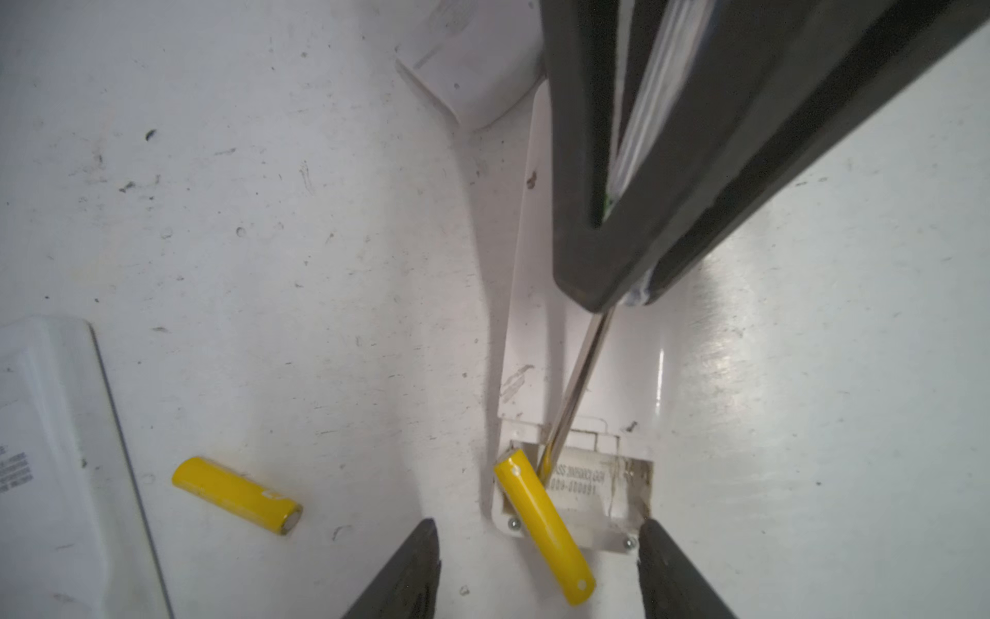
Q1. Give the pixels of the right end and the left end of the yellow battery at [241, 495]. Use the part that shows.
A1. [296, 523] and [180, 464]

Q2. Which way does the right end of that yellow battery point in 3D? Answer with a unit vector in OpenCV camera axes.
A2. [0.91, 0.37, -0.20]

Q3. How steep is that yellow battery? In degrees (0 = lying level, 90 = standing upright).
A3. 0°

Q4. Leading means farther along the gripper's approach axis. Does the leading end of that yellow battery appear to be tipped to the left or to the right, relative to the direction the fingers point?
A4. to the left

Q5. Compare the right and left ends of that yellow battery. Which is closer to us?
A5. the right end

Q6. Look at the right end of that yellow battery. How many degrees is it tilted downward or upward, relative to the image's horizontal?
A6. 27° downward

